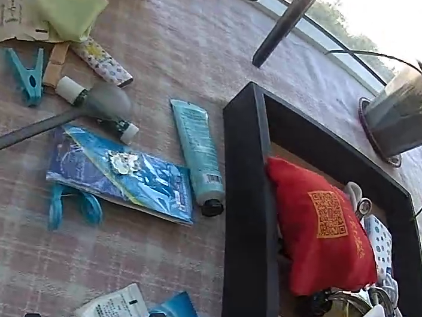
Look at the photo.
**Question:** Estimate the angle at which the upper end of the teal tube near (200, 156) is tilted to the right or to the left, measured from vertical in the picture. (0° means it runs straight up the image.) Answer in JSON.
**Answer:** {"direction": "left", "degrees": 13}

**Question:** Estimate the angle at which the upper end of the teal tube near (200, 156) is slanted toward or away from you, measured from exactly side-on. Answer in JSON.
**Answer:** {"direction": "away", "degrees": 40}

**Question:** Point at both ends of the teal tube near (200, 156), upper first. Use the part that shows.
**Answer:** (185, 96) and (213, 216)

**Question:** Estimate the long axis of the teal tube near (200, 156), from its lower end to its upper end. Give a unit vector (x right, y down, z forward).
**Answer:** x=-0.18, y=-0.77, z=0.61

